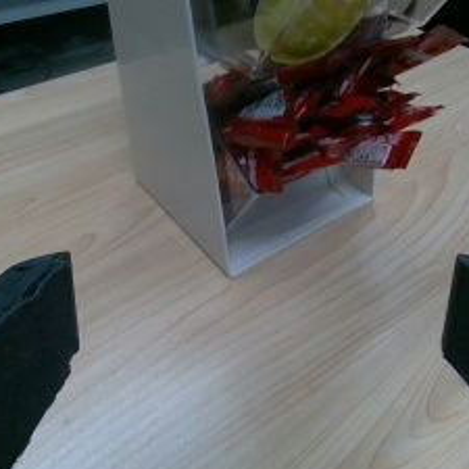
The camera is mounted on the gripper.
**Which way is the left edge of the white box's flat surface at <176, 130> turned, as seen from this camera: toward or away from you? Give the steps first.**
Normal (right, down, forward): (-0.79, 0.41, -0.45)
Result: Away from me.

